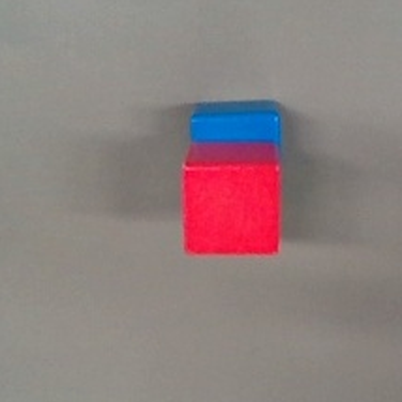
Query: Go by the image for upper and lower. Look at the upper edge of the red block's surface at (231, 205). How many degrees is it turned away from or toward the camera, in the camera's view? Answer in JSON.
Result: {"direction": "toward", "degrees": 14}
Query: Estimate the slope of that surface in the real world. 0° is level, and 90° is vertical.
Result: 4°
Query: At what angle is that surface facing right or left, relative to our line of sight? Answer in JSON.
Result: {"direction": "left", "degrees": 5}
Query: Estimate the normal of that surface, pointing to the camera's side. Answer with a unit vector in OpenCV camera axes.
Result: x=-0.12, y=0.24, z=-0.96
